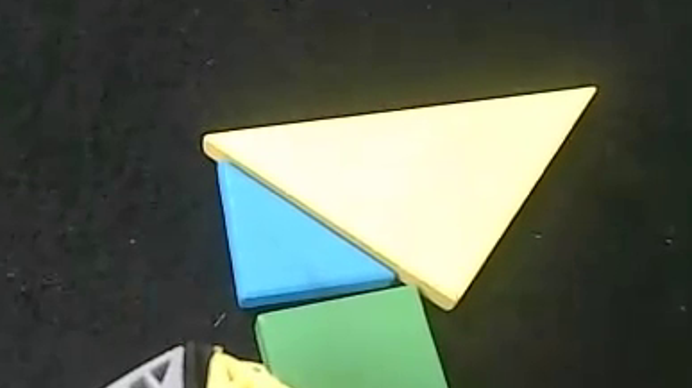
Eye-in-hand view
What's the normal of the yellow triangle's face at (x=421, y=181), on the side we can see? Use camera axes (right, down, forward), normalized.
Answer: x=0.16, y=-0.45, z=-0.88
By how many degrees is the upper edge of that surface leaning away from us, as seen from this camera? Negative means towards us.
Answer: 28
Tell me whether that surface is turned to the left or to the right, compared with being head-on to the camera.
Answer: To the right.
